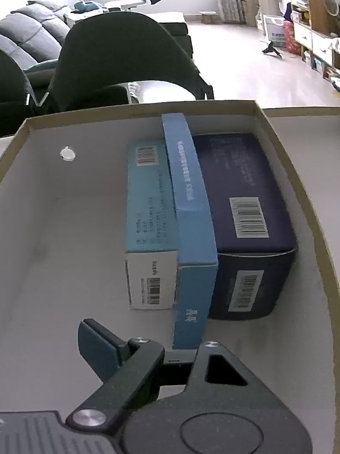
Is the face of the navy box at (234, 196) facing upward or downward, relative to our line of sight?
Up.
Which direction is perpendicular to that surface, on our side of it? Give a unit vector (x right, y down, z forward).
[-0.03, -0.71, -0.70]
